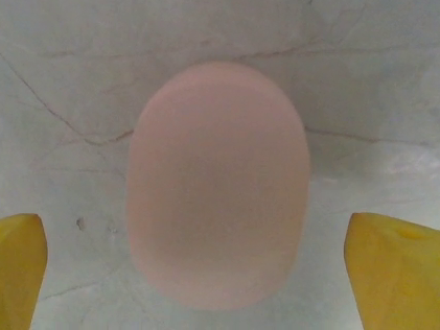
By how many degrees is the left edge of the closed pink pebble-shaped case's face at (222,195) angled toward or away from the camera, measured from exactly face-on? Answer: 0°
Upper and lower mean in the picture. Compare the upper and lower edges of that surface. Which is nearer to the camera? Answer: the upper edge
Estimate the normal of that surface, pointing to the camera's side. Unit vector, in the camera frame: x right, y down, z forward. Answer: (0.00, 0.43, -0.90)
